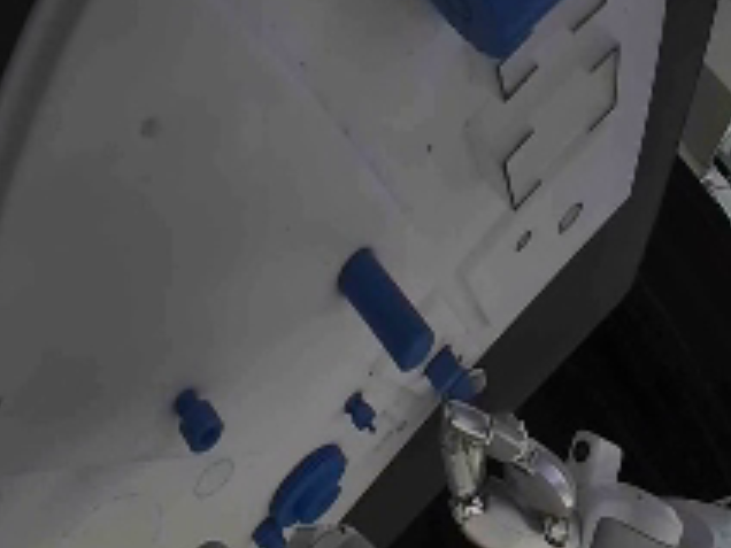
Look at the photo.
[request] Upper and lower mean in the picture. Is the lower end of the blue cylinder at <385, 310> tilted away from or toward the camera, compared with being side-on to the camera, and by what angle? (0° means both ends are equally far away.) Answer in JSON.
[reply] {"direction": "toward", "degrees": 20}
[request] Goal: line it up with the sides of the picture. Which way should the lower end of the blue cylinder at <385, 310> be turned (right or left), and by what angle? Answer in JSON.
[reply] {"turn": "left", "degrees": 37}
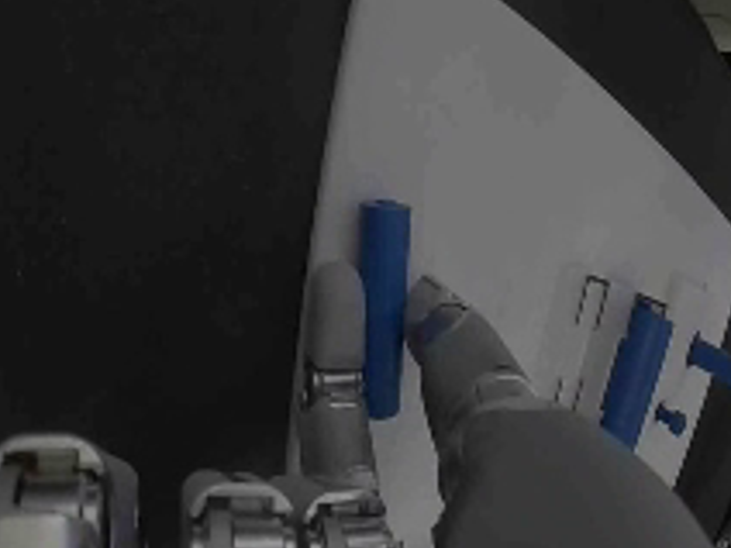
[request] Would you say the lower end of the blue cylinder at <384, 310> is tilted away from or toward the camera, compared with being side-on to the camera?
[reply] away
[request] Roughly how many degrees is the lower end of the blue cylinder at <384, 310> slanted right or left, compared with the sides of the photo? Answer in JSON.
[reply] {"direction": "left", "degrees": 1}
